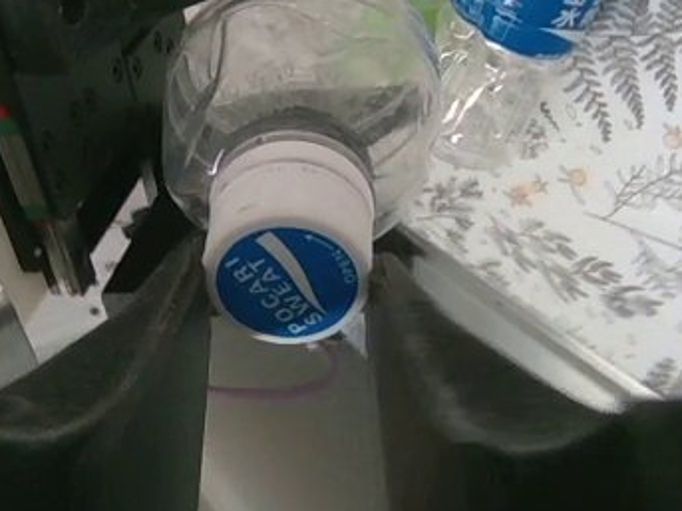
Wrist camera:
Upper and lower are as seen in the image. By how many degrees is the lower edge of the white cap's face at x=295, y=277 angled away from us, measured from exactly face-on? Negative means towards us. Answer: 36
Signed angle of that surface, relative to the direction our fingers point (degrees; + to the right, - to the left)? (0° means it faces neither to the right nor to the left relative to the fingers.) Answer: -3
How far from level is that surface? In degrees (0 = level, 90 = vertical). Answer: 52 degrees
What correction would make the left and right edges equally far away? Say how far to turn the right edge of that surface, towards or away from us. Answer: turn it away from us by 4 degrees
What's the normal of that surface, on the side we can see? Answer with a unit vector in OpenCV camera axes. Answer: [0.00, 0.57, -0.82]
